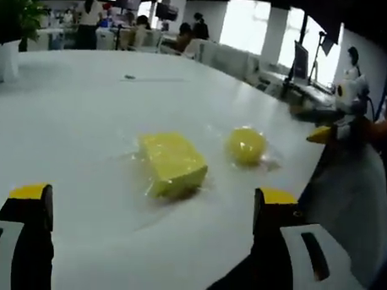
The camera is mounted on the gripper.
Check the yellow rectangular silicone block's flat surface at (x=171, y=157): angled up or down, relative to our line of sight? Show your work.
Normal (right, down, forward): (0.27, -0.77, -0.58)
Result: up

